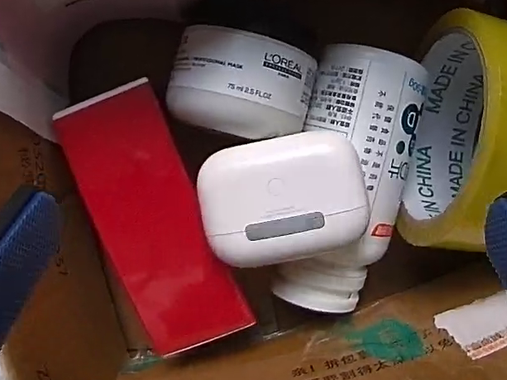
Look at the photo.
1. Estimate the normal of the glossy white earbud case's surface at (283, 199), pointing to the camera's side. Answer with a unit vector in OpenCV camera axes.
(0.01, 0.11, -0.99)
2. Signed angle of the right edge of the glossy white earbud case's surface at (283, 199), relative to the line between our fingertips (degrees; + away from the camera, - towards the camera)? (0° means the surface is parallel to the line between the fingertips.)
2
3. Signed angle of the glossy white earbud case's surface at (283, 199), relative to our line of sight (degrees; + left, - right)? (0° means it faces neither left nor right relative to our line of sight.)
-4
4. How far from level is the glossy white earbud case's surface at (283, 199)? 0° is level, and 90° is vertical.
3°
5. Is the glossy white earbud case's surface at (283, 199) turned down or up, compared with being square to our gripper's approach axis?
up
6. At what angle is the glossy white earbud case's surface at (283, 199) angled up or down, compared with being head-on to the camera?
down by 7°
